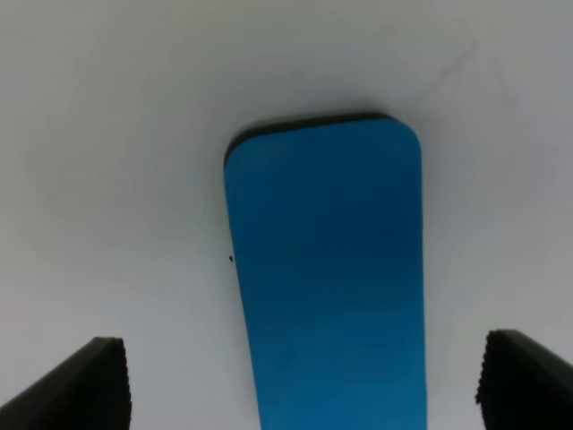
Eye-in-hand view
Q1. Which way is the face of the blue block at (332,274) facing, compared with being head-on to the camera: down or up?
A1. Down.

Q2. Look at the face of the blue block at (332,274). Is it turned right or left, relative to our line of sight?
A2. Right.

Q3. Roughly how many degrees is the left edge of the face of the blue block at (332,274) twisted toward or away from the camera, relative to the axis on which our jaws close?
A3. Toward by 6°.

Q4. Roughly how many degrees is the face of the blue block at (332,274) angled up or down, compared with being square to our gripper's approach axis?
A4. Up by 2°.

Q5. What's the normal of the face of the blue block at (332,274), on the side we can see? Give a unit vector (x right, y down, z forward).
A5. [0.10, 0.36, -0.93]

